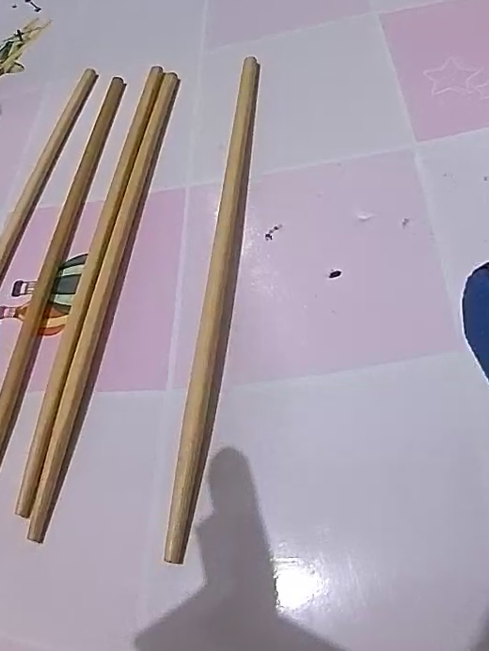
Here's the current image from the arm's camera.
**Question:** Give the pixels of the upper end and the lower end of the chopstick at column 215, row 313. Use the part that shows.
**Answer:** column 254, row 57 and column 174, row 563

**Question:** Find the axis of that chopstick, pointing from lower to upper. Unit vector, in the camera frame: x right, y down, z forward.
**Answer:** [0.11, -0.89, 0.44]

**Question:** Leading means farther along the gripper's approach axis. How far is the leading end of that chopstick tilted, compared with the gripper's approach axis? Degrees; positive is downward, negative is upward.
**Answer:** -28

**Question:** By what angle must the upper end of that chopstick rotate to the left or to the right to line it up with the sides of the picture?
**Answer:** Turn it left by 9 degrees

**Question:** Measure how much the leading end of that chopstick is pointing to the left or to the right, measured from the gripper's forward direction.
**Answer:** Right by 8 degrees

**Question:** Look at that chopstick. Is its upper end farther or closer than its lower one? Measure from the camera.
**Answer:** Farther

